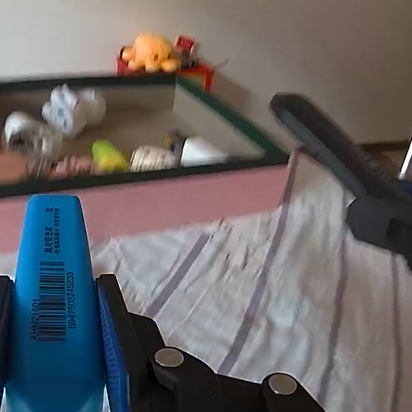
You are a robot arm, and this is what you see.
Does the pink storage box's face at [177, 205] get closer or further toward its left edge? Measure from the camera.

closer

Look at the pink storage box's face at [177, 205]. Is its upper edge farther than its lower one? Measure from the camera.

nope

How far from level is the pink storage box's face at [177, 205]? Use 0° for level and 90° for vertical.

89 deg

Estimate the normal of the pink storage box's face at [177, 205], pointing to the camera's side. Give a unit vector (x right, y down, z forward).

[0.49, 0.55, -0.67]

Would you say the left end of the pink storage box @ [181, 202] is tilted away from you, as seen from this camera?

nope

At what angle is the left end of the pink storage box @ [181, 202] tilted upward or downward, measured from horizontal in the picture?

10 deg down

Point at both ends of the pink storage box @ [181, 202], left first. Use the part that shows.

[69, 220] and [290, 183]

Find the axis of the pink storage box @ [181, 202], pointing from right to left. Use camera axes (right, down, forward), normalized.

[-0.85, 0.15, -0.51]

